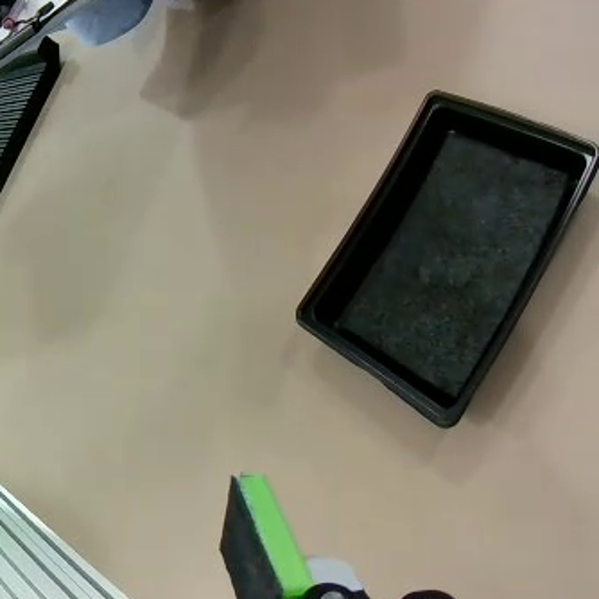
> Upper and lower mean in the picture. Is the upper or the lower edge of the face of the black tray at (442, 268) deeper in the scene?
The upper edge
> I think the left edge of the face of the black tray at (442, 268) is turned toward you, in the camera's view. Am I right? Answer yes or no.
No
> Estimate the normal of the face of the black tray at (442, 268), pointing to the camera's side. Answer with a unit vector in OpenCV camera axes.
x=-0.50, y=-0.39, z=-0.78
